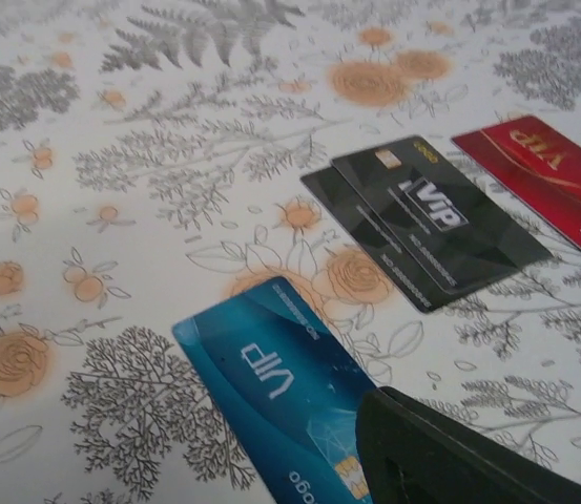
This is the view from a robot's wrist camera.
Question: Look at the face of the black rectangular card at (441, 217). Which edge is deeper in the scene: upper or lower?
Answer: The upper edge.

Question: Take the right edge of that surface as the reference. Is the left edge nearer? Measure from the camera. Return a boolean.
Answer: True

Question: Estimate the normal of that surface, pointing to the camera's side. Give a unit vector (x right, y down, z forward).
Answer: (0.20, -0.59, -0.78)

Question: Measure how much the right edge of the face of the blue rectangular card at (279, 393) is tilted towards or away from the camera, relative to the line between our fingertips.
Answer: Towards the camera by 2 degrees.

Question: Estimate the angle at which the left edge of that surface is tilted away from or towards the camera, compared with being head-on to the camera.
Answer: Towards the camera by 12 degrees.

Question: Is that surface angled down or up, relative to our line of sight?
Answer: Up.

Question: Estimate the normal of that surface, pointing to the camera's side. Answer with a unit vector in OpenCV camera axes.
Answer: (0.20, -0.59, -0.78)

